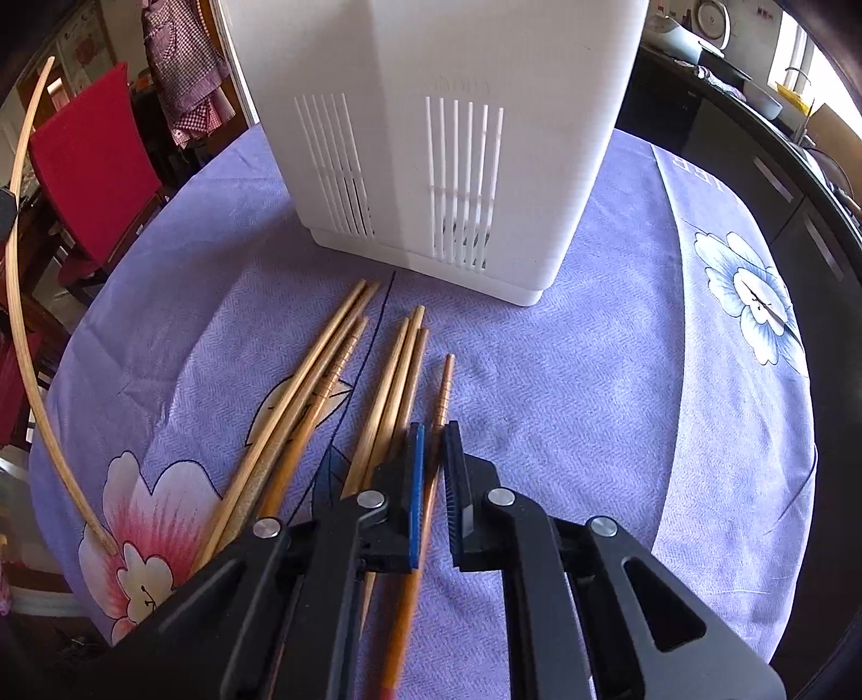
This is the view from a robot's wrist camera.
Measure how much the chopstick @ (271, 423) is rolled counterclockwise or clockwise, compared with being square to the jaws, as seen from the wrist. 32 degrees CW
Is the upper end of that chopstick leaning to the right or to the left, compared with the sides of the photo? right
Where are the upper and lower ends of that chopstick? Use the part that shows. (364, 280) and (196, 573)
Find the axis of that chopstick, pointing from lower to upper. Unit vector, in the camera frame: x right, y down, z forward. x=0.43, y=-0.81, z=0.41
